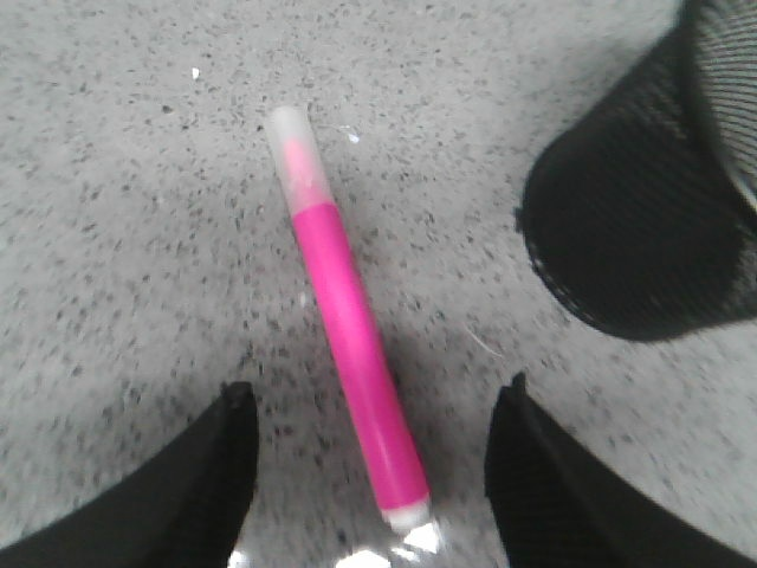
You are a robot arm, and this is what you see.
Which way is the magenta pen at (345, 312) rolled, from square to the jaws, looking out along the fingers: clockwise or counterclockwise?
Counterclockwise

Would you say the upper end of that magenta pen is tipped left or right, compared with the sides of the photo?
Left

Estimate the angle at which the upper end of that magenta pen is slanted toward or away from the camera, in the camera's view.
Away by 8°

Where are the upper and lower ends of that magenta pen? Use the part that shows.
(284, 106) and (410, 530)

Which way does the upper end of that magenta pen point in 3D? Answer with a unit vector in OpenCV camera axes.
[-0.30, -0.94, 0.15]

